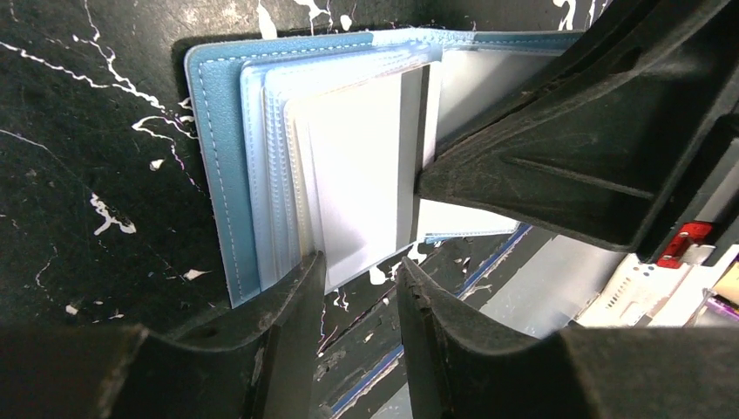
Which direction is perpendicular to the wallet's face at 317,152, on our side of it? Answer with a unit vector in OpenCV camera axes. (0.55, 0.45, -0.70)
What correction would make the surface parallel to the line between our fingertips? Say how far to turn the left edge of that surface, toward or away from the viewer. turn it away from the viewer by 32 deg
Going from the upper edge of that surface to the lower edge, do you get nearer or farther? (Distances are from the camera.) farther
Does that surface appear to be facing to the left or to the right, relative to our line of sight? right
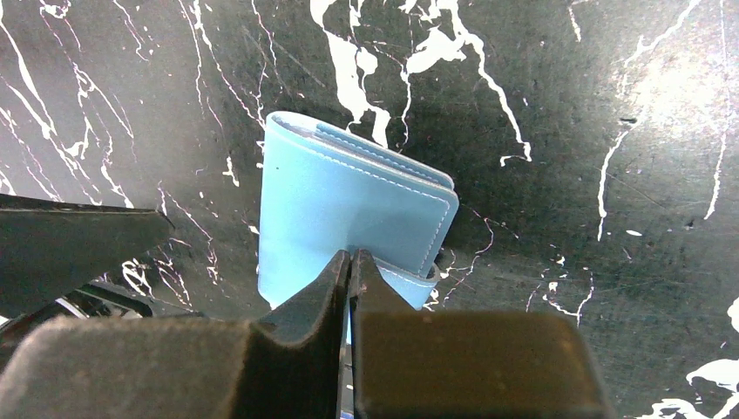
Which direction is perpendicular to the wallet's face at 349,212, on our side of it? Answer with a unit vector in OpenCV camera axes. (-0.33, 0.52, -0.79)
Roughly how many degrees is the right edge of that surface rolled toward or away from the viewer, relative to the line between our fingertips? toward by 20 deg
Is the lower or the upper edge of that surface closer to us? upper
